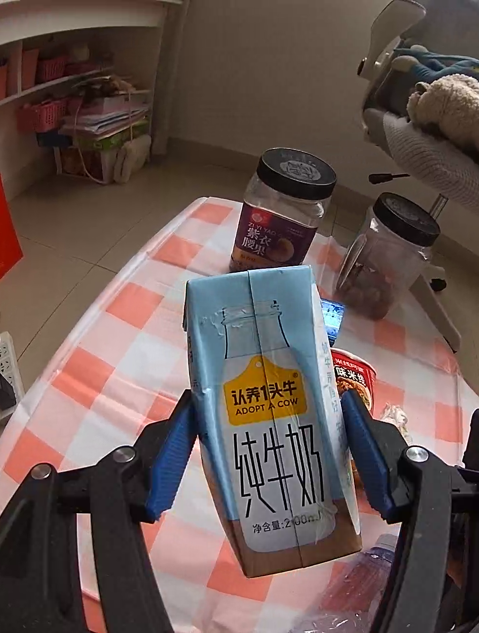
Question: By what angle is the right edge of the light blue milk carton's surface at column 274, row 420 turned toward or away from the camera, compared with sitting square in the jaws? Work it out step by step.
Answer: Normal (right, down, forward): [-0.07, -0.26, -0.96]
Line between the fingertips: [1.00, 0.01, -0.09]
Result: 1 degree away

